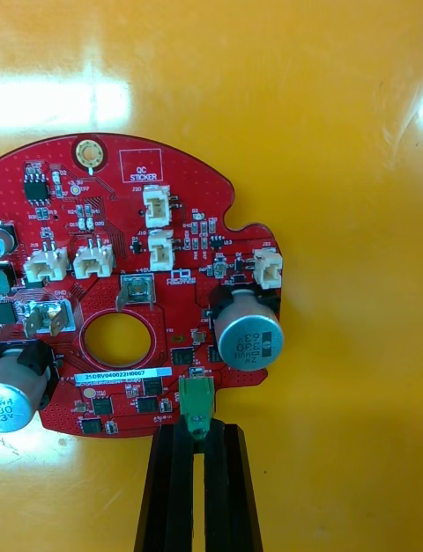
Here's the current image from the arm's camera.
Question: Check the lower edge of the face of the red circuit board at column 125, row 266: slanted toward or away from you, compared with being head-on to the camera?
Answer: away from me

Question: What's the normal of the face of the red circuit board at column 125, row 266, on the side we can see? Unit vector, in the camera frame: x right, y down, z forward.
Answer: x=0.10, y=0.31, z=-0.95

